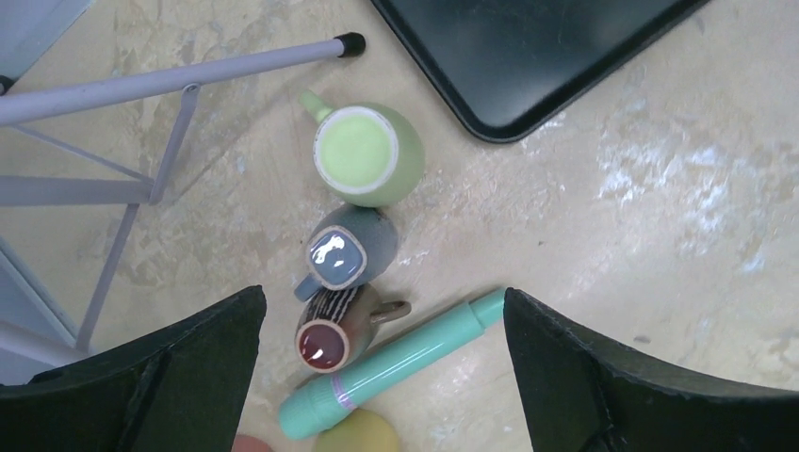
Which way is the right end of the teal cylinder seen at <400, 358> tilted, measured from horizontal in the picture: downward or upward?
upward
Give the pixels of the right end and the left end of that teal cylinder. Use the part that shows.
<508, 296> and <280, 427>
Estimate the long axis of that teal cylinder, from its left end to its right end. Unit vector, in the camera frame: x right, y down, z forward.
(0.86, -0.51, -0.06)
